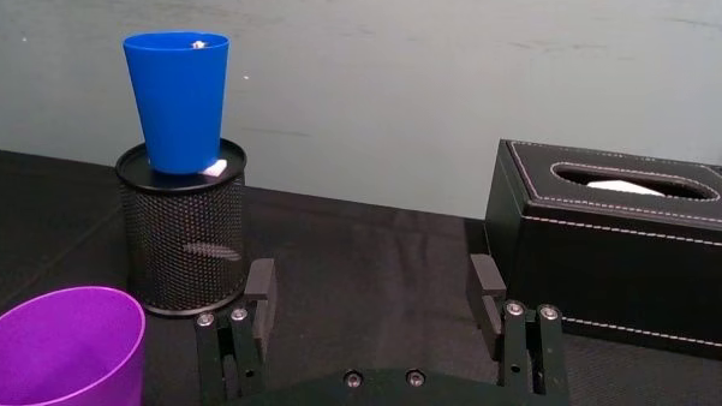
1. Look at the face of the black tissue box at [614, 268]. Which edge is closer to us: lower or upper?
The upper edge.
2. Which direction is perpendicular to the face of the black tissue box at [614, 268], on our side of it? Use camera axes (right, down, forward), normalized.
(-0.15, 0.45, -0.88)
